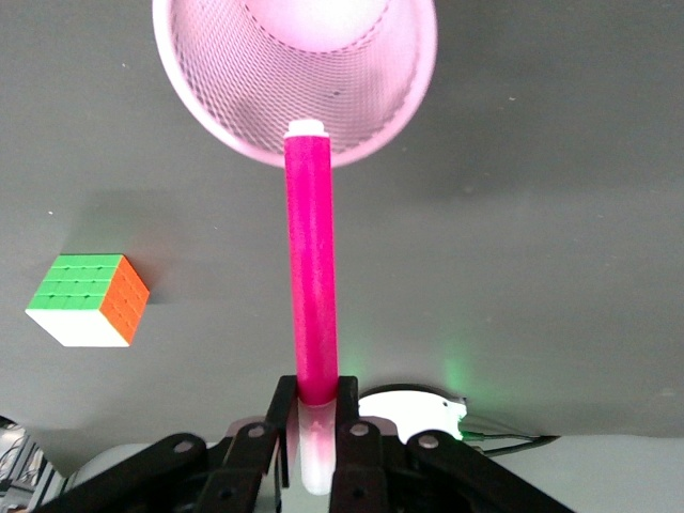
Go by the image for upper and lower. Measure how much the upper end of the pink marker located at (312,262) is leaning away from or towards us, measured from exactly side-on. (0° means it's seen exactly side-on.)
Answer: towards by 19 degrees
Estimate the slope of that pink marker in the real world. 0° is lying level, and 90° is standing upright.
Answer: 33 degrees
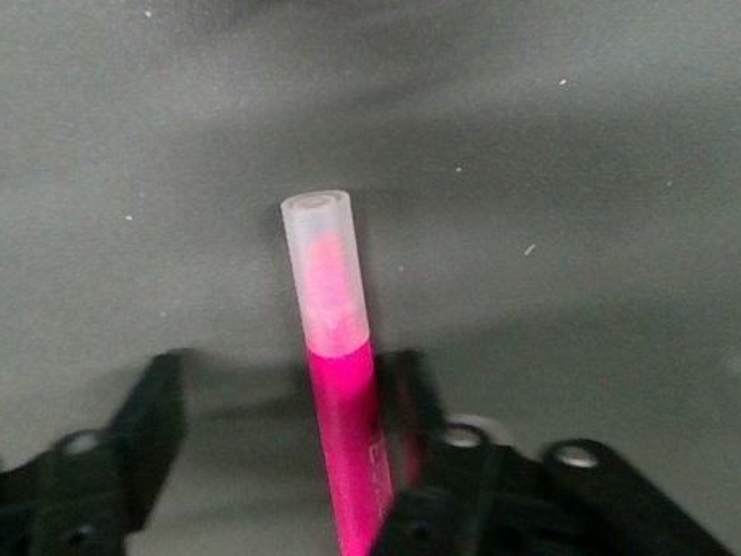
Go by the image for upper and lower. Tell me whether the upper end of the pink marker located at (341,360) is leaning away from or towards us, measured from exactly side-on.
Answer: towards
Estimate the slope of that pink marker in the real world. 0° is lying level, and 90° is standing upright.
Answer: 2 degrees
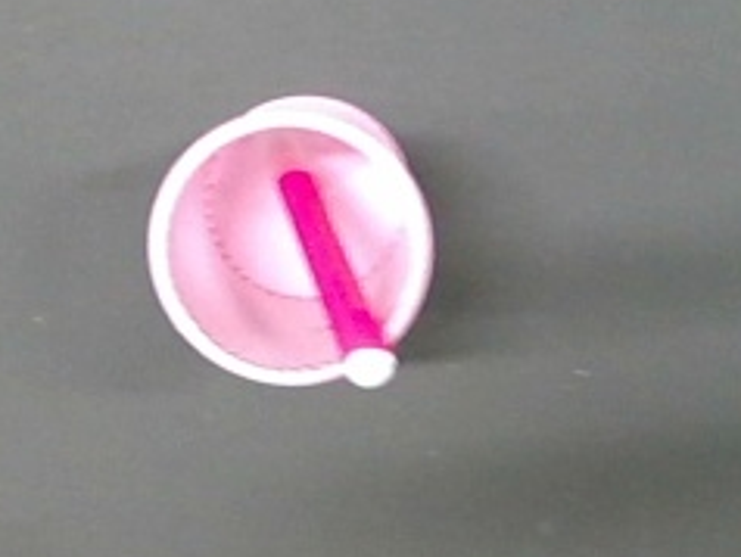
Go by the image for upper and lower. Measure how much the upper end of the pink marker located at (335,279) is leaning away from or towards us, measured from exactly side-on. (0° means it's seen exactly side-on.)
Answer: away by 36 degrees
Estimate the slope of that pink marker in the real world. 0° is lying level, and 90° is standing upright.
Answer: 47 degrees
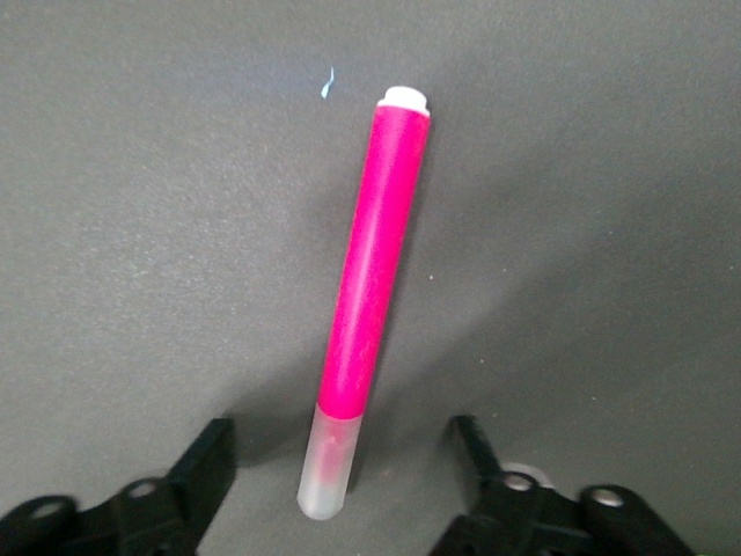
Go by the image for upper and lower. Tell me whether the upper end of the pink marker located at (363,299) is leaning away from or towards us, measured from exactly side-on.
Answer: towards
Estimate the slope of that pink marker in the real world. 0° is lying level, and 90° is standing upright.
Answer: 1 degree
